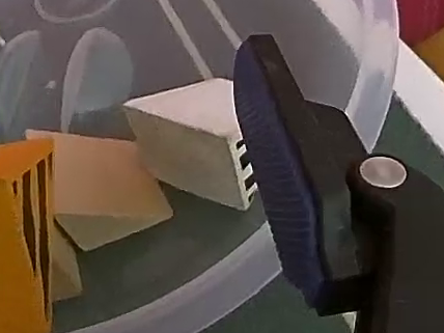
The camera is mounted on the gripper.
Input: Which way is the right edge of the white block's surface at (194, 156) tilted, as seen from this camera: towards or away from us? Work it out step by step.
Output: Normal (right, down, forward): [-0.40, 0.73, -0.55]
Result: towards us
